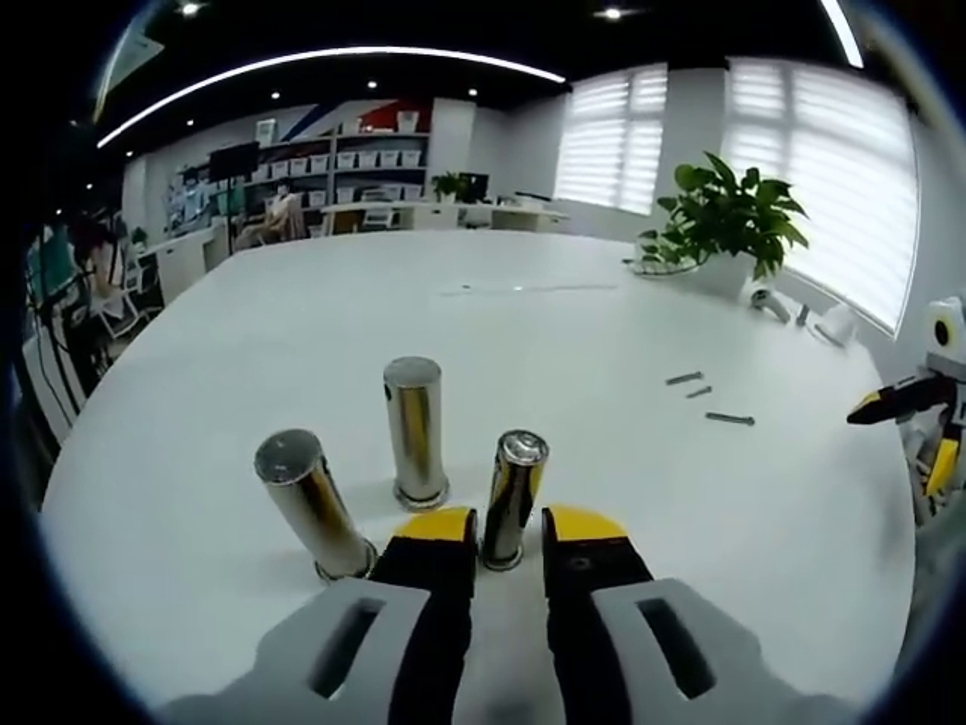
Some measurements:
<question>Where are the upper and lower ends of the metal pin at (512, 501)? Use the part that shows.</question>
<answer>(527, 431) and (496, 570)</answer>
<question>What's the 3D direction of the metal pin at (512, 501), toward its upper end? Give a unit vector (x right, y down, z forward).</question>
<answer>[0.09, -0.89, -0.44]</answer>
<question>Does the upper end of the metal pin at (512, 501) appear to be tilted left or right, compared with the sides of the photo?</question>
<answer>right</answer>
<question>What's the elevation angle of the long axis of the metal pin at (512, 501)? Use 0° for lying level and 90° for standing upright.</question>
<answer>86 deg</answer>
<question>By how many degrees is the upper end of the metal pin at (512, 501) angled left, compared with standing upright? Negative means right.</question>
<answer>0</answer>
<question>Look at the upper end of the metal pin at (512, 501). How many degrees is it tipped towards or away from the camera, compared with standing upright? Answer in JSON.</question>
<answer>{"direction": "away", "degrees": 4}</answer>
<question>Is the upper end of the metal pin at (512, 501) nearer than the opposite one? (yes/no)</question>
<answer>yes</answer>
